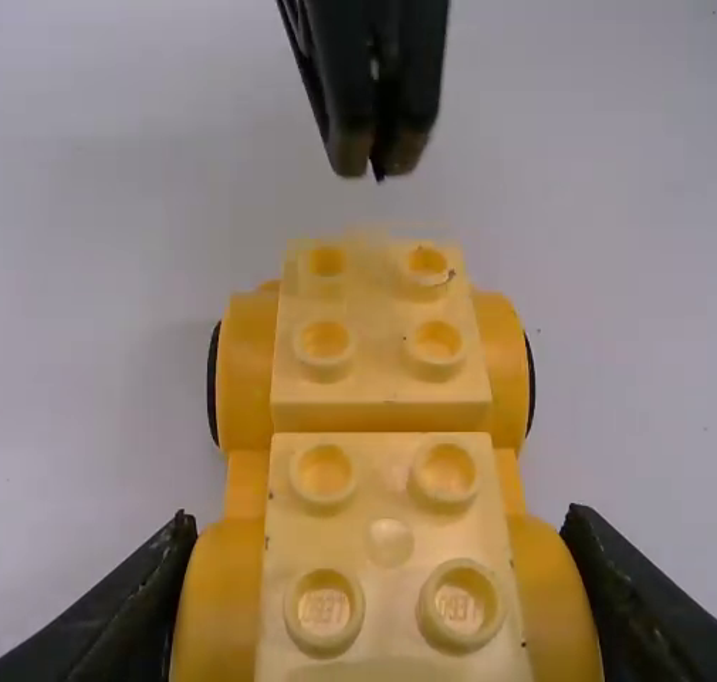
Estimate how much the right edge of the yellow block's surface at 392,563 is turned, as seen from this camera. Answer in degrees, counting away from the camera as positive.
7

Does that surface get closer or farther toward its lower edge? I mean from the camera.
closer

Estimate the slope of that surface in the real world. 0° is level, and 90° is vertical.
2 deg

